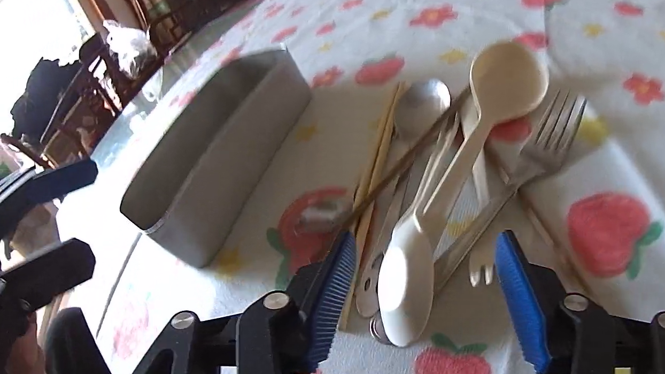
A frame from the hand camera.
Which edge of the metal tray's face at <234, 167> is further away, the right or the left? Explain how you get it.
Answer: Normal (right, down, forward): (0.80, 0.10, -0.59)
Result: the right edge
